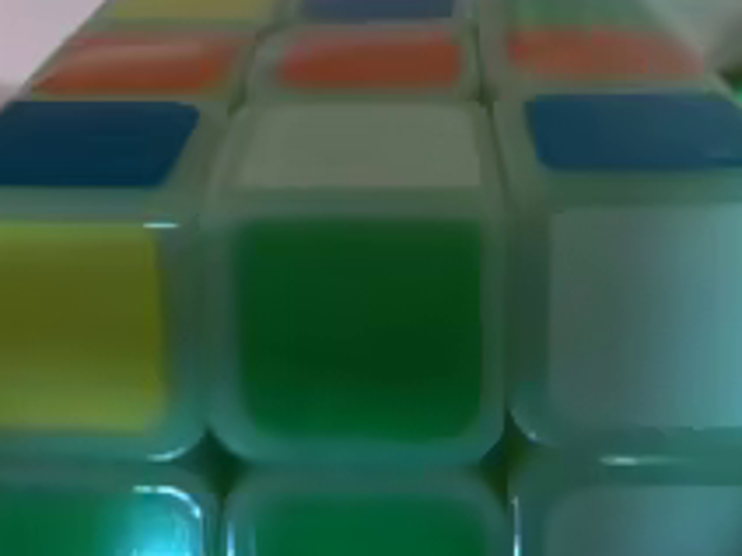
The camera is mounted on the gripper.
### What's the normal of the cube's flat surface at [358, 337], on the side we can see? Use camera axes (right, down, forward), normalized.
x=-0.02, y=0.45, z=-0.89

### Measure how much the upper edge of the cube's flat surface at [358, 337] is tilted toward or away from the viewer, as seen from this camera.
Toward by 30°.

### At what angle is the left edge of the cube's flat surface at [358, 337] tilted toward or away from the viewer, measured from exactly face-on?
Away by 2°.

